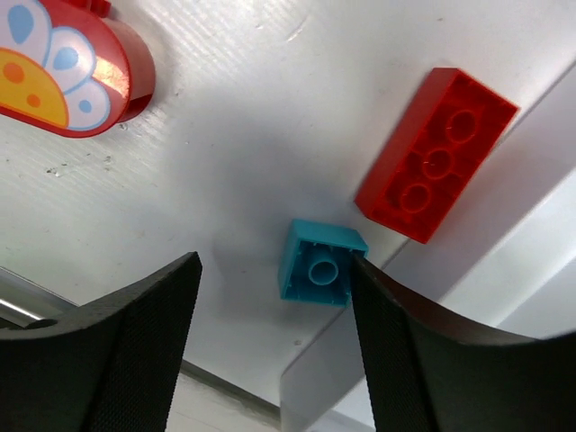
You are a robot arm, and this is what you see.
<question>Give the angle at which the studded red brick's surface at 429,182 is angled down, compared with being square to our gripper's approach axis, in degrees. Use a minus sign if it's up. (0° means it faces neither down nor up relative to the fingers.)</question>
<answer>-28</answer>
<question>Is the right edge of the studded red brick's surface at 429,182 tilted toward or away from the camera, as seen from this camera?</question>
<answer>away from the camera</answer>
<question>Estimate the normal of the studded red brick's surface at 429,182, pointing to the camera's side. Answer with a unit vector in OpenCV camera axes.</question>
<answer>x=0.10, y=0.37, z=-0.92</answer>
